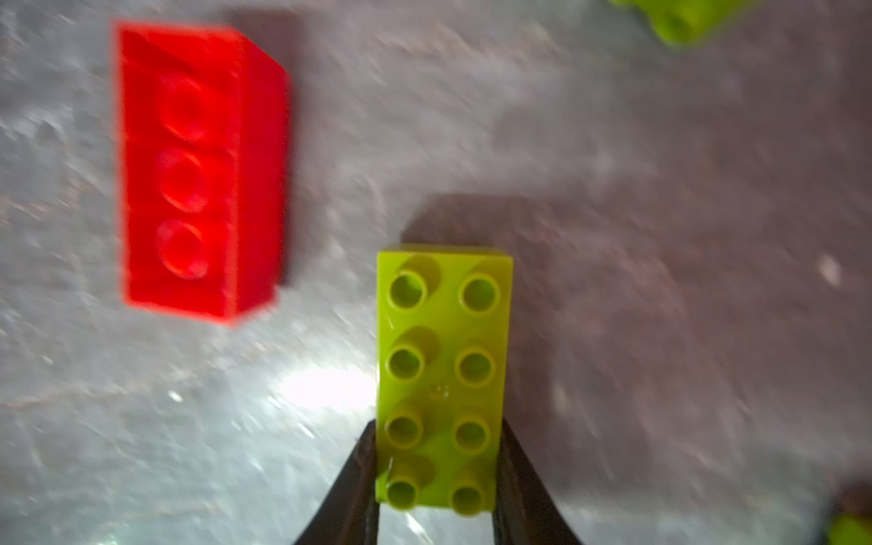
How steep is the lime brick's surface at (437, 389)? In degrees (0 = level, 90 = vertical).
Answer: 4°
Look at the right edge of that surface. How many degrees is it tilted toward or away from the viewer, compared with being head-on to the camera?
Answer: toward by 3°
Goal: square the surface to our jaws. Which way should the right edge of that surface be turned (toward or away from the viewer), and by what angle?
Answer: turn it away from the viewer by 4°
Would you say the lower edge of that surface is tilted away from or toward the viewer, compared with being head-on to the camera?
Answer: away
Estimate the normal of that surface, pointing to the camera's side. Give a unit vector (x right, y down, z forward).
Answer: x=-0.04, y=0.12, z=-0.99
